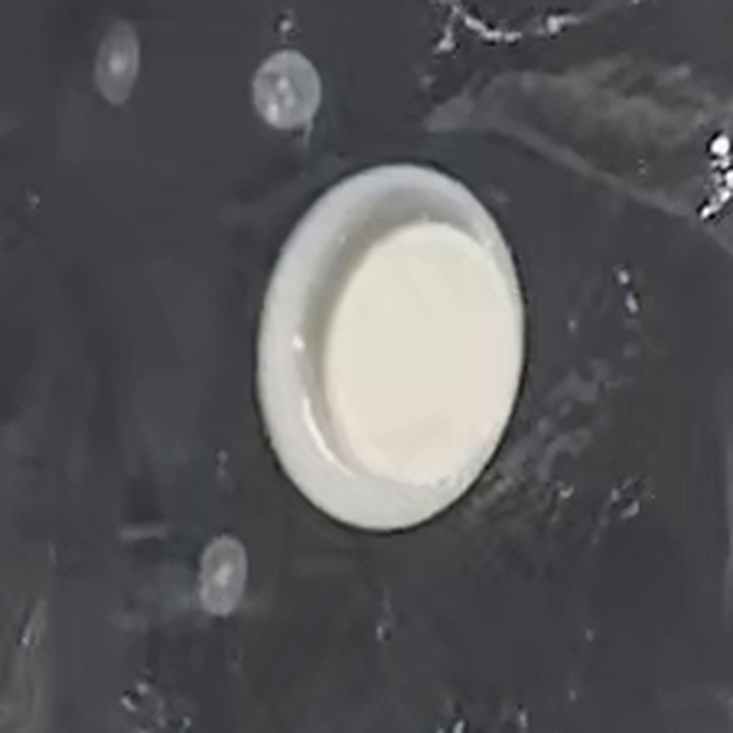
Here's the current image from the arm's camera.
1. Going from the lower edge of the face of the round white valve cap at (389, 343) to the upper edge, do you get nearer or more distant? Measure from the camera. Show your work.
Normal (right, down, forward): x=0.65, y=0.11, z=-0.75
Result: nearer
